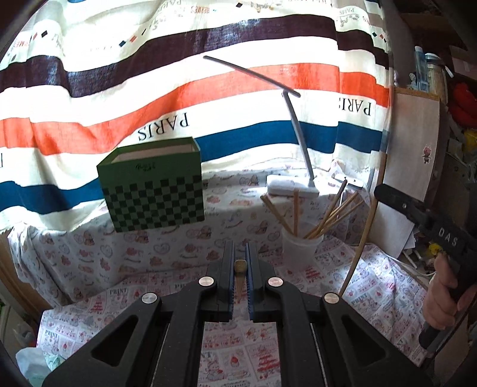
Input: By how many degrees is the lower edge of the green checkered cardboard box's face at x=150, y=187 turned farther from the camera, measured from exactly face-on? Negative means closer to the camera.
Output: 26
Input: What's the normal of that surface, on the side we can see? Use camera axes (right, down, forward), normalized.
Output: (0.32, 0.46, -0.83)
